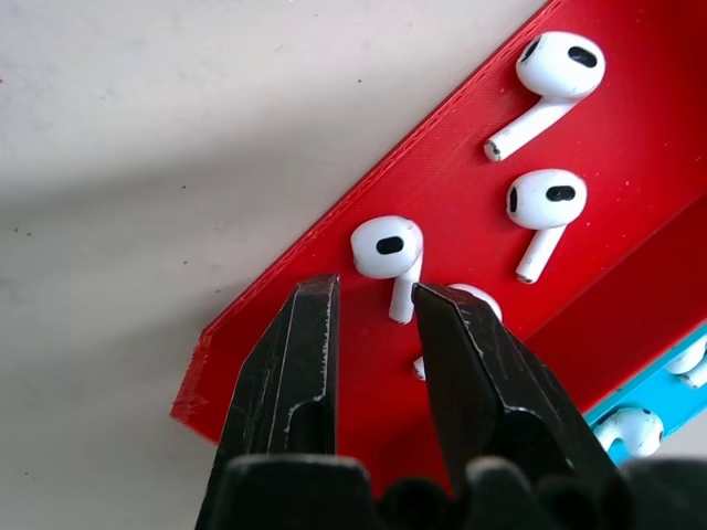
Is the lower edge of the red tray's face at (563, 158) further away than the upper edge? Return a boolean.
True
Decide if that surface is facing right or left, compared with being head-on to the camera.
Right.
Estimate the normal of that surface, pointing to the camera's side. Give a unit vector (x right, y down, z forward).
x=0.17, y=0.38, z=-0.91
